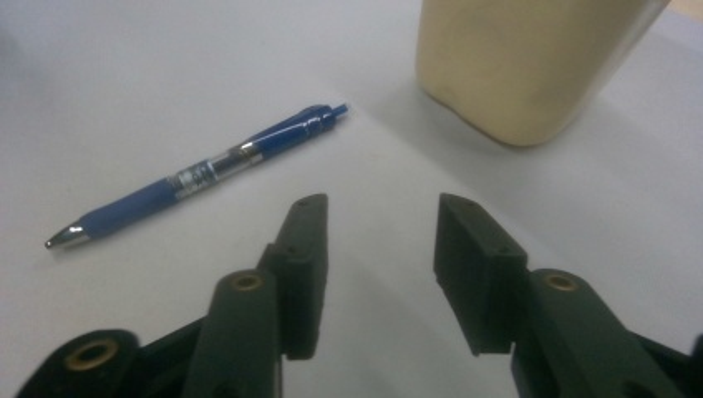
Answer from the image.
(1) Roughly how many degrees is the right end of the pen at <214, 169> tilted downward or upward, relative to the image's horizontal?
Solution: up by 26°
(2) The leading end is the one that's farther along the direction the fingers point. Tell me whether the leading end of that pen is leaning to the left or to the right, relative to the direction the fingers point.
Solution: right
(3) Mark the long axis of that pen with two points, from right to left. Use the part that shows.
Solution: <345, 104> and <48, 250>
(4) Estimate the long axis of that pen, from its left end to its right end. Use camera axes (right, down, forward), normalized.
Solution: [0.82, -0.48, 0.31]
